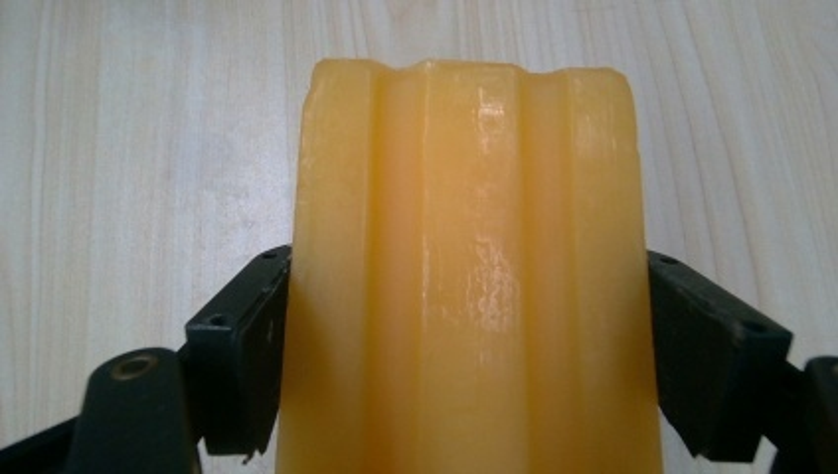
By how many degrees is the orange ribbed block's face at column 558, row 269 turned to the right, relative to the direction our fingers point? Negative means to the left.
-2
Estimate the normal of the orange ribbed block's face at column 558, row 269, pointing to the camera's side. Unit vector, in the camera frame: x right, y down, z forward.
(-0.02, -0.18, -0.98)
